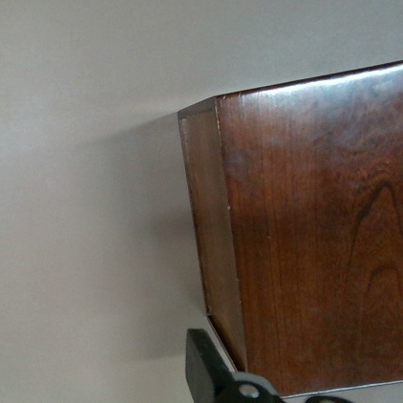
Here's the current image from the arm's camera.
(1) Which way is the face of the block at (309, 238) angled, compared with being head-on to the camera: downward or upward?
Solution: Down.
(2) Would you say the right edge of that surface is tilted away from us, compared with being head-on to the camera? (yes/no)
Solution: Yes.
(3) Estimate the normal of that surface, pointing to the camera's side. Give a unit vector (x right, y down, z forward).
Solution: x=0.23, y=0.16, z=-0.96
